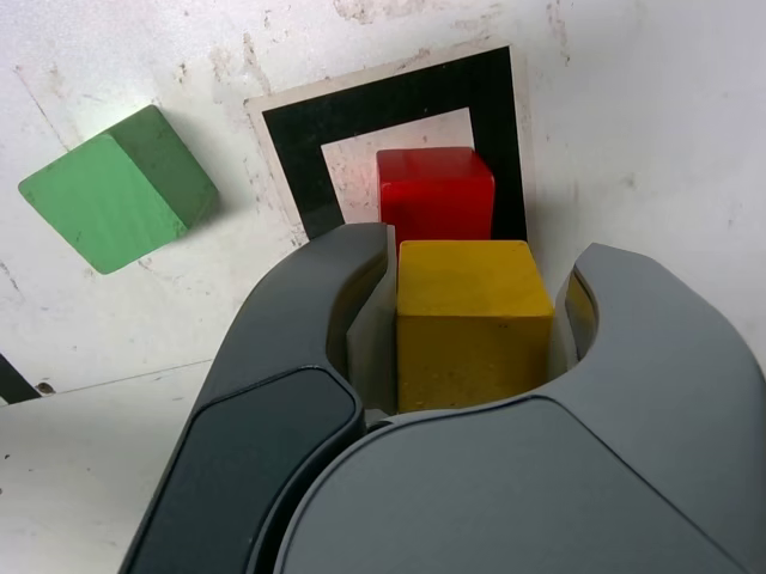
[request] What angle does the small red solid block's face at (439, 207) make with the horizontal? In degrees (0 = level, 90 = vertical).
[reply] 5°.
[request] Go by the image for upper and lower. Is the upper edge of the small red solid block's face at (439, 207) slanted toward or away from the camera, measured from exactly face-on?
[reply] Toward the camera.
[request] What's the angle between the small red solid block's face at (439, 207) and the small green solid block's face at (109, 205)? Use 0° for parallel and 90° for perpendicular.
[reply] 4°.
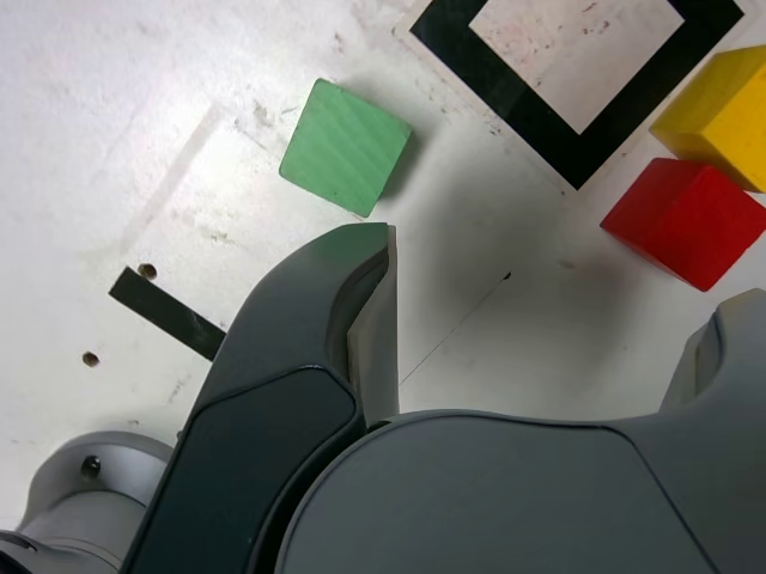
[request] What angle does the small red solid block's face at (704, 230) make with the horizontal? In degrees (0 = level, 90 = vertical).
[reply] 1°.
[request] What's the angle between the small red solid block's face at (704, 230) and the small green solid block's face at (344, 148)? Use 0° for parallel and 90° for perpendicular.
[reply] 1°.
